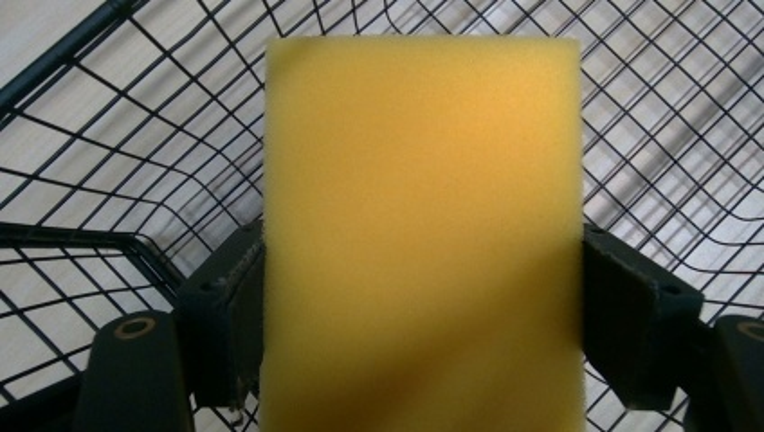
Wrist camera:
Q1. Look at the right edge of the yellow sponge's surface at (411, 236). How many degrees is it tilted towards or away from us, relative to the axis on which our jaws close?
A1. 0°

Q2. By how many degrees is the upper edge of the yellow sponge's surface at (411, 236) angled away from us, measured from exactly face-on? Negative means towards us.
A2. -4

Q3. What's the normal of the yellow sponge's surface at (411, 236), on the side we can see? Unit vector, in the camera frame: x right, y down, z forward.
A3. x=0.01, y=0.02, z=-1.00

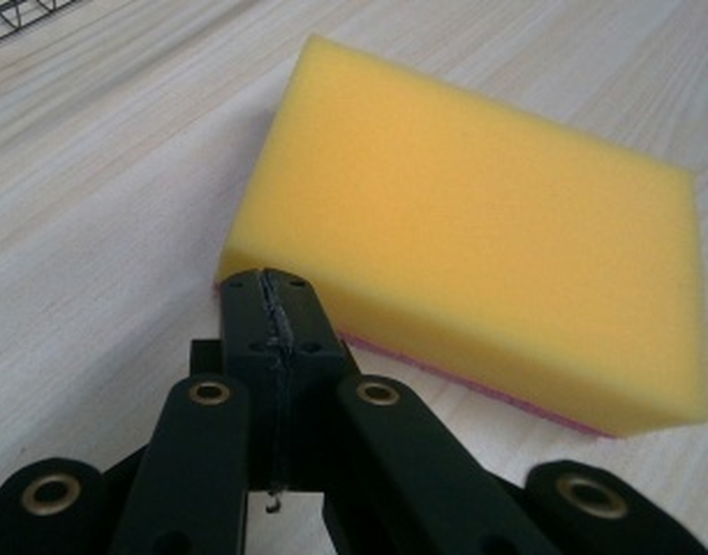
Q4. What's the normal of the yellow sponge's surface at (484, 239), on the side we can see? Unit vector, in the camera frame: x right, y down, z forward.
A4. x=0.35, y=-0.38, z=-0.86

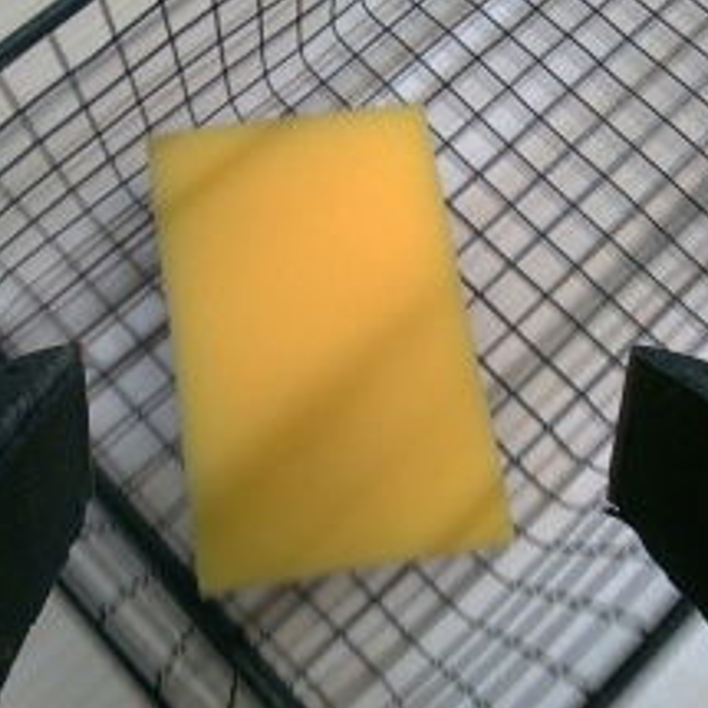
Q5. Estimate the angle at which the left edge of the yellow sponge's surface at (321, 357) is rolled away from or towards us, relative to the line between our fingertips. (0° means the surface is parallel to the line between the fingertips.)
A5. away from us by 1°

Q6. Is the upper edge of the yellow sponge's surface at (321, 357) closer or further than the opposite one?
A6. further

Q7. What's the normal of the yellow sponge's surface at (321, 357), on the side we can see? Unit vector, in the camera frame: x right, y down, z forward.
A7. x=0.07, y=-0.20, z=-0.98

